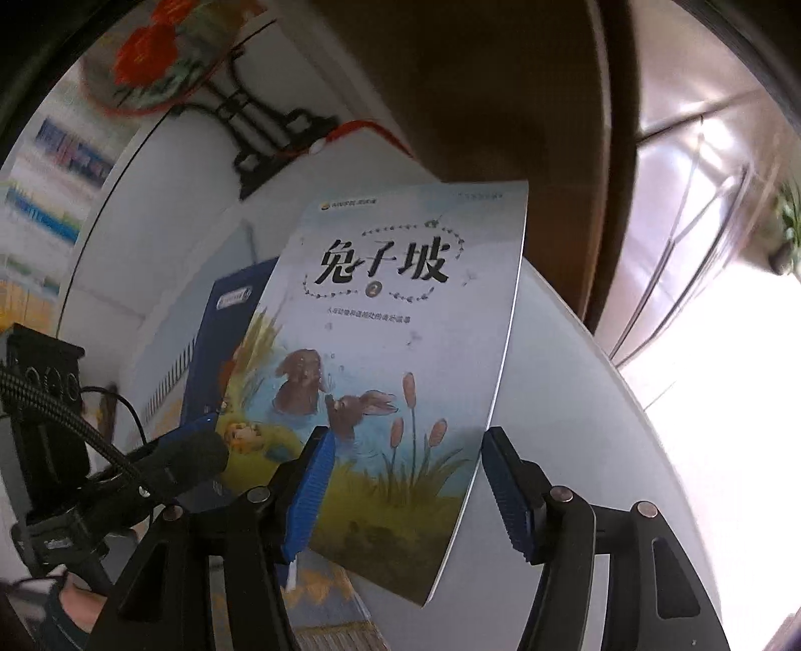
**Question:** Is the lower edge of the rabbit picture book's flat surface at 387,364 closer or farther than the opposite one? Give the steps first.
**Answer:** Normal (right, down, forward): x=-0.36, y=-0.37, z=-0.85
Result: Closer.

